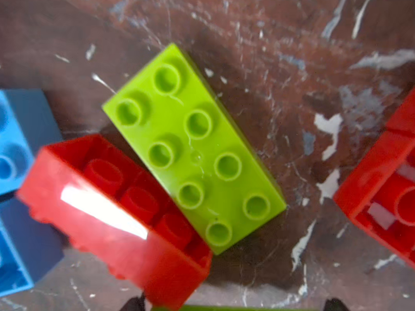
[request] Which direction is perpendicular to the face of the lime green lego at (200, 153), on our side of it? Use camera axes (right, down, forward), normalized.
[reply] [-0.12, 0.18, -0.98]
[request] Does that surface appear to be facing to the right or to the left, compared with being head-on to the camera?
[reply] Left.
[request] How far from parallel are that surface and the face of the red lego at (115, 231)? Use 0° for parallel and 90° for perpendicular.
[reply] 3 deg.
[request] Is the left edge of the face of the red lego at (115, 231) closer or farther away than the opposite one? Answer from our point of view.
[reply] Farther away.
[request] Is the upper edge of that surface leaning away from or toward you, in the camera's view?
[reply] Toward.
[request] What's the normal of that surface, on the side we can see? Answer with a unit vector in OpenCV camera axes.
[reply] [-0.07, 0.17, -0.98]
